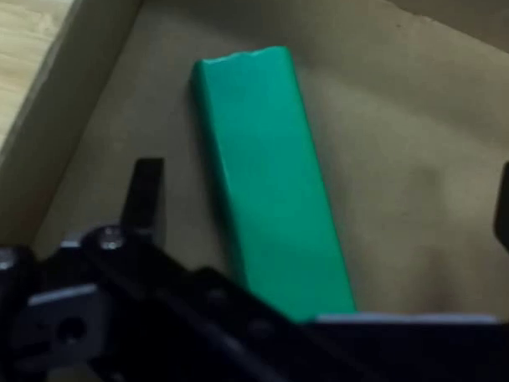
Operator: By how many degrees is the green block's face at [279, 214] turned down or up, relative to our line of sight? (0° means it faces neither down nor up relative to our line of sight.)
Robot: 2° up
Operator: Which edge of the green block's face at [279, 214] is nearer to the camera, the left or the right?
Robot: Left
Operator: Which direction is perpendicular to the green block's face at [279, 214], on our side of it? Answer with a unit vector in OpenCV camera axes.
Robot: x=0.20, y=-0.06, z=-0.98
